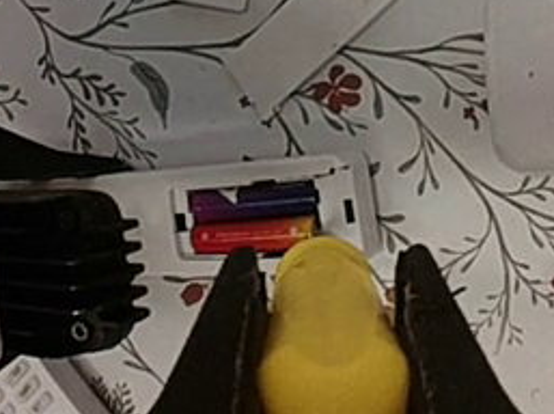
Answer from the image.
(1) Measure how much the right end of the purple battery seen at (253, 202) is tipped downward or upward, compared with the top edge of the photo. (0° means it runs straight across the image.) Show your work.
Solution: Ends: right (317, 195); left (188, 208)
Result: Up by 6°
